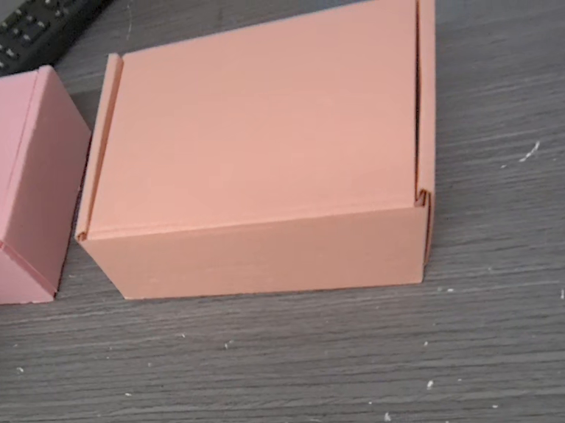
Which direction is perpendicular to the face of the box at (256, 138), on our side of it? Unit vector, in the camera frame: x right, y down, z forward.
(-0.25, -0.63, -0.74)
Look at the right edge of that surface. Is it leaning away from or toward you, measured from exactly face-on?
Toward.
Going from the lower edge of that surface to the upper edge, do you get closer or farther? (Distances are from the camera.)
Farther.
